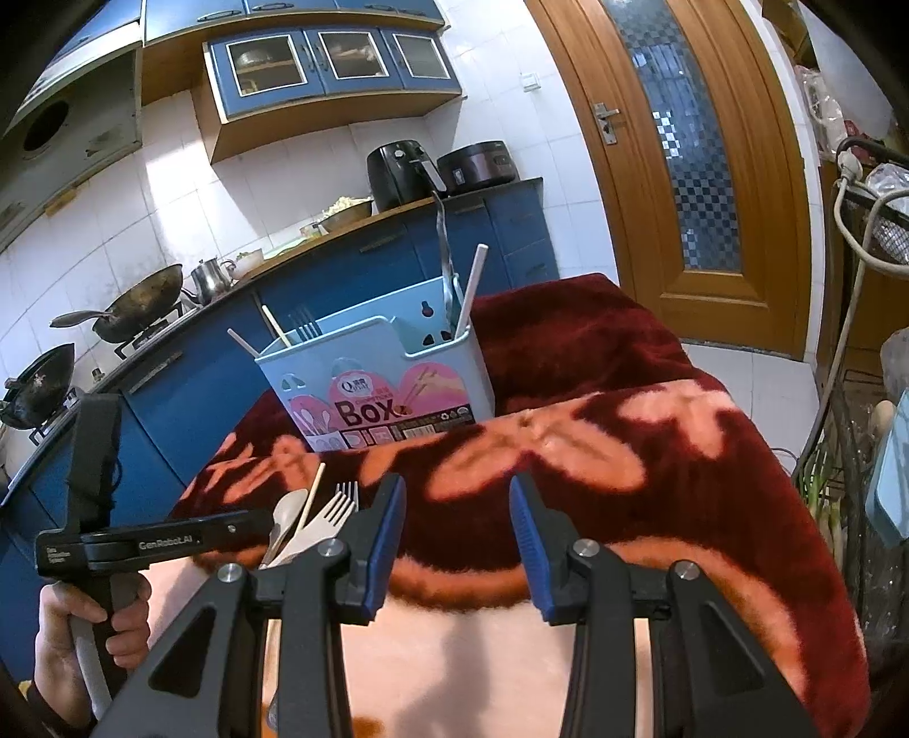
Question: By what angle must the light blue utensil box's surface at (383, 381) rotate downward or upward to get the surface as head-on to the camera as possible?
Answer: Turn it 32° up.

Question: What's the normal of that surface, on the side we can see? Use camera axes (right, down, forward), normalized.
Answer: x=-0.06, y=0.48, z=-0.88

